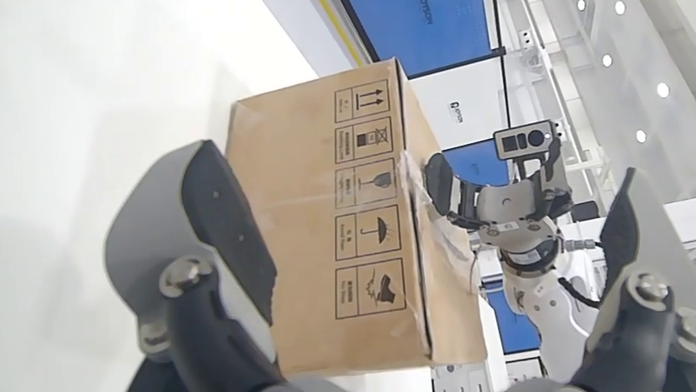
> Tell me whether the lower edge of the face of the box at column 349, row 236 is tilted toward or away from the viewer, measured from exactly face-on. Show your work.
Normal (right, down, forward): x=-0.35, y=-0.32, z=-0.88
Result: toward
